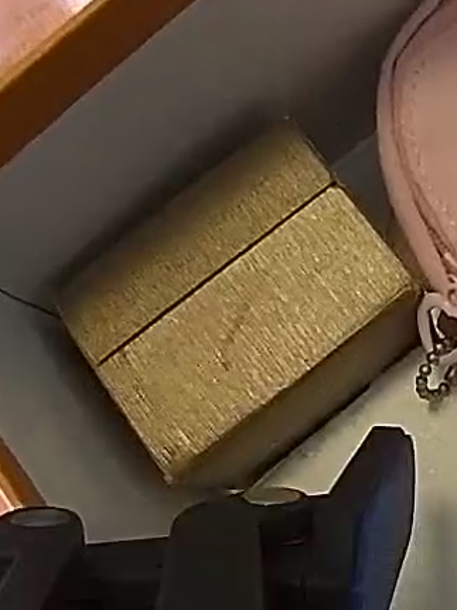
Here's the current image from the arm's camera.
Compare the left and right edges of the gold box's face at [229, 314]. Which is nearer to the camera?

right

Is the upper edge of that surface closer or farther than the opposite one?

farther

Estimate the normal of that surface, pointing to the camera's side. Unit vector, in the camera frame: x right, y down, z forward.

x=-0.24, y=-0.20, z=-0.95

